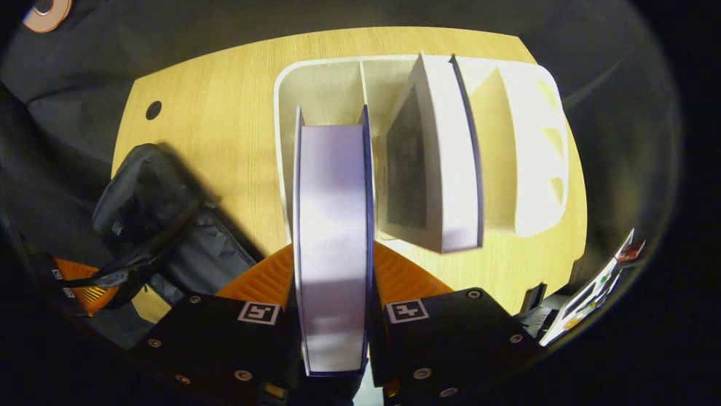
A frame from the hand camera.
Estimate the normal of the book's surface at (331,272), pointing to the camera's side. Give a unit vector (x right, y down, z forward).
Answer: [0.13, -0.20, -0.97]
